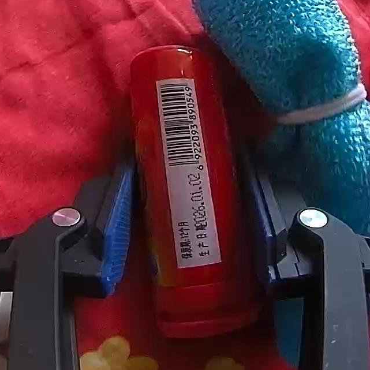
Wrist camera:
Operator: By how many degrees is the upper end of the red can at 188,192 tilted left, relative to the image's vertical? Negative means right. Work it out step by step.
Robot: Ends: upper 167,46; lower 212,335
Result: 9
